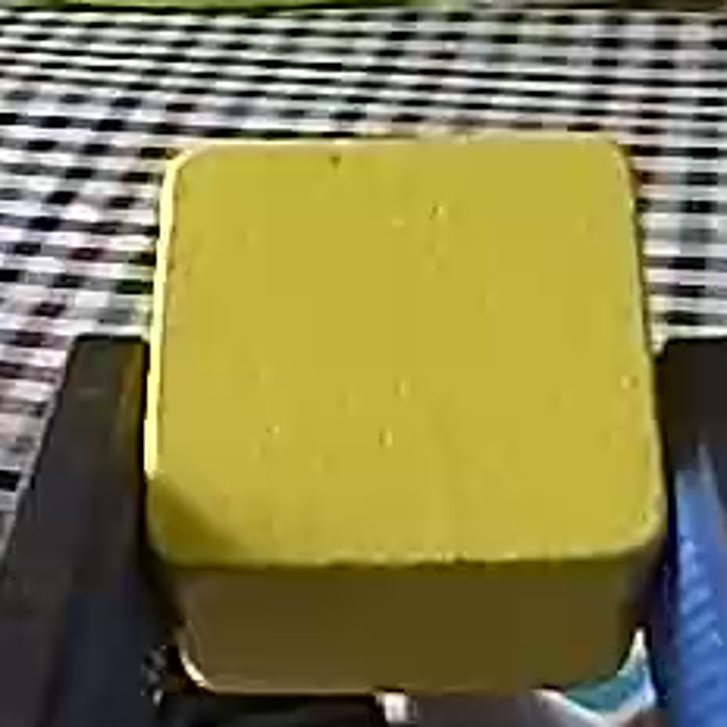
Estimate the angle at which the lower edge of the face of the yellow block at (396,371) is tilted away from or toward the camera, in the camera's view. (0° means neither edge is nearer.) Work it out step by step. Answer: Normal (right, down, forward): x=-0.02, y=-0.46, z=-0.89
Result: 27° toward the camera
